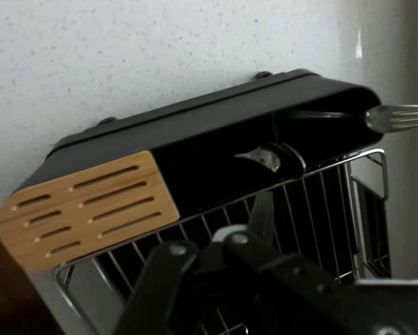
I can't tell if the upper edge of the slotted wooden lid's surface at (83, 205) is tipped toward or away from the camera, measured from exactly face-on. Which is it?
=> Toward the camera
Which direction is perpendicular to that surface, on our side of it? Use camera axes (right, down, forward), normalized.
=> (0.11, 0.33, -0.94)
